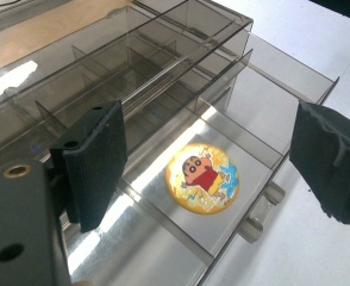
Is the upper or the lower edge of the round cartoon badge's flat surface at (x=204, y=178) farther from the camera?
Upper.
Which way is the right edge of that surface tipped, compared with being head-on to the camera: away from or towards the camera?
Away.
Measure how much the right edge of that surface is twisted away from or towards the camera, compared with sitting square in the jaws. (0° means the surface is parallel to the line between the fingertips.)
7° away.
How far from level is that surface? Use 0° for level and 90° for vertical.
4°.
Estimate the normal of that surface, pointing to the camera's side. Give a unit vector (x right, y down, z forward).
x=0.07, y=-0.51, z=-0.86
